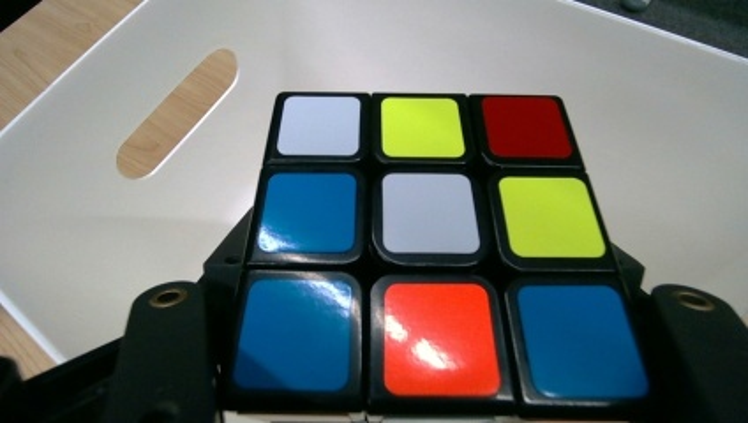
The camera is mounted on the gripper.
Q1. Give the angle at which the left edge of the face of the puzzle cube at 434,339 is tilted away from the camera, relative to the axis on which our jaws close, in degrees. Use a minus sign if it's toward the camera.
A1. 1

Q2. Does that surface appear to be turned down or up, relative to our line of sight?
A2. Up

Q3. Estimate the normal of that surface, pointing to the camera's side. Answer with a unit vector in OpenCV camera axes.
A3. (0.00, -0.50, -0.86)

